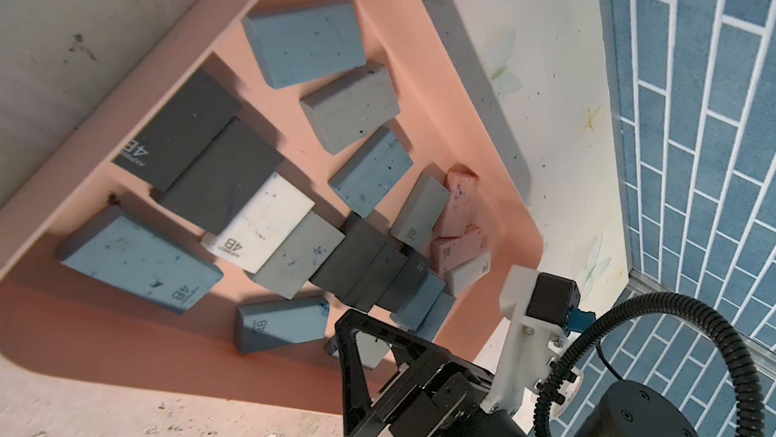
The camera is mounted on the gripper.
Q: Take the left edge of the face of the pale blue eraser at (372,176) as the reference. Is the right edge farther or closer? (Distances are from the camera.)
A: farther
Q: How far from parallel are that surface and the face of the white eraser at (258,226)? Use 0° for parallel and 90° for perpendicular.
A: 4 degrees
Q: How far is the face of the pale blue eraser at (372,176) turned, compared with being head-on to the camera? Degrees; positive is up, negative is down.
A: -20
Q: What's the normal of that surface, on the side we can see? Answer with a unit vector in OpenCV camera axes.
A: (0.55, 0.35, -0.76)
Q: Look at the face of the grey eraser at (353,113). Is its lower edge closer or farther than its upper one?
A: farther
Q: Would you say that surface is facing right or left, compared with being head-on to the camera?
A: right
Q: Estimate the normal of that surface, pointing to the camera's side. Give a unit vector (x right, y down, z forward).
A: (0.57, 0.41, -0.71)
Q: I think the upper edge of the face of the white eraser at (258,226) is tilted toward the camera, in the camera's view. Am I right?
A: yes
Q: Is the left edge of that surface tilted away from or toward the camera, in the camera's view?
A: toward
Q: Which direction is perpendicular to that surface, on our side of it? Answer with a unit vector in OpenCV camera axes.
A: (0.56, 0.40, -0.72)
